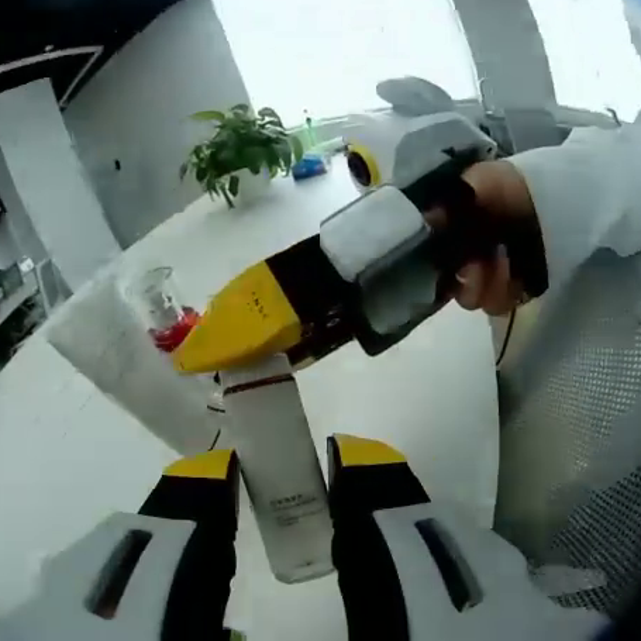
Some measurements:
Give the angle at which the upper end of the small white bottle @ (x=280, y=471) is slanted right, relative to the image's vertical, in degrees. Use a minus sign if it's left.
-14
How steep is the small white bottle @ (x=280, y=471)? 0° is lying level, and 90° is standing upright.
39°
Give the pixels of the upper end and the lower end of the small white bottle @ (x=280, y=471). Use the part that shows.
(x=255, y=360) and (x=309, y=579)
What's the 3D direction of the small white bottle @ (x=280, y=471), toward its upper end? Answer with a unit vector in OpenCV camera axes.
[-0.26, -0.94, 0.22]
